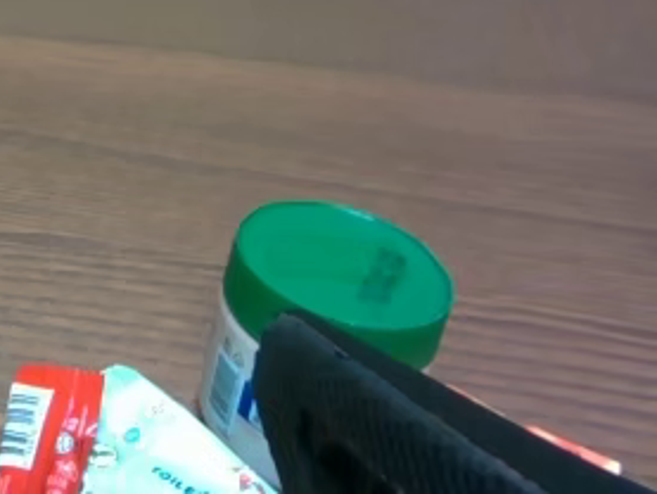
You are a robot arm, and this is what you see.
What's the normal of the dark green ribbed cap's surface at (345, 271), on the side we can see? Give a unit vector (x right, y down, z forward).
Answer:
x=0.24, y=-0.76, z=-0.60
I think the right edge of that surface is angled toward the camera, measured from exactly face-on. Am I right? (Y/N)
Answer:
N
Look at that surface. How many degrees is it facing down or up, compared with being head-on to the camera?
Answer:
Up by 50°.
